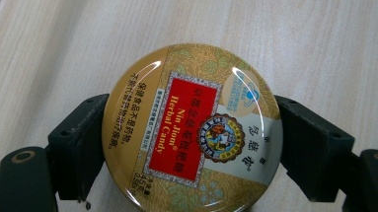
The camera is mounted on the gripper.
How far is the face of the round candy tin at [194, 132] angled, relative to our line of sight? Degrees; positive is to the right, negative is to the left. 6
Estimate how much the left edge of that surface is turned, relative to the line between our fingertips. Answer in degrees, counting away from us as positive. 1
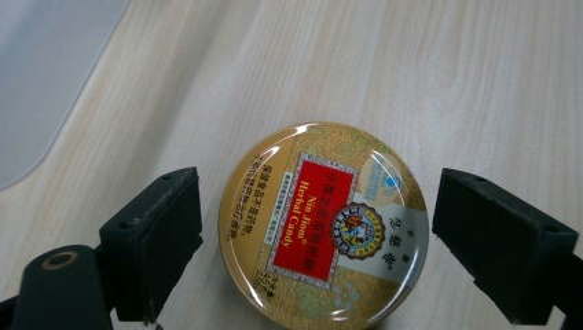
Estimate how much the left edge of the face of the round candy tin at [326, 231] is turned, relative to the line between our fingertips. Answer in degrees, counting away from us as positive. -1
